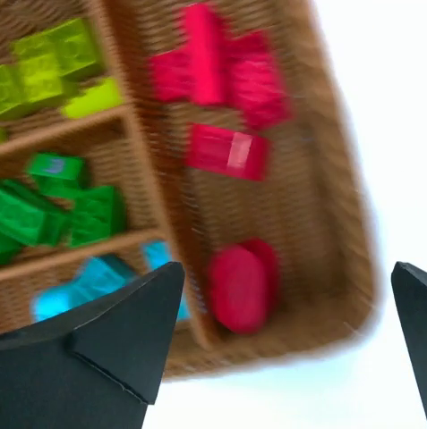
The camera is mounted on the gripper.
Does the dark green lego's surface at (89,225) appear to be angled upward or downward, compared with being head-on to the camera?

upward

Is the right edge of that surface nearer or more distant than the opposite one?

nearer

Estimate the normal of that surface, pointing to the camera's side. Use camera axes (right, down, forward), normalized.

(-0.40, -0.39, -0.83)

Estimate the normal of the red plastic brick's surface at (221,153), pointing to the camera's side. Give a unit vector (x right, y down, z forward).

(-0.34, 0.15, -0.93)

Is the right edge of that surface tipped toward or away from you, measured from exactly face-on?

toward me

